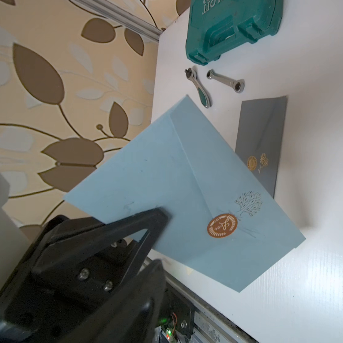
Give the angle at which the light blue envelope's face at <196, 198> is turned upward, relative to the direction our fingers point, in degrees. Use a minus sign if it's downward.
-3
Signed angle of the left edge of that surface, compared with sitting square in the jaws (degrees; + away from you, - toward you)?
-18
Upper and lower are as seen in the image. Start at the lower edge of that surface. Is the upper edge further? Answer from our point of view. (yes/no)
no
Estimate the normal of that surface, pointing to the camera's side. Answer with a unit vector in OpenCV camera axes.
x=-0.03, y=0.53, z=-0.85
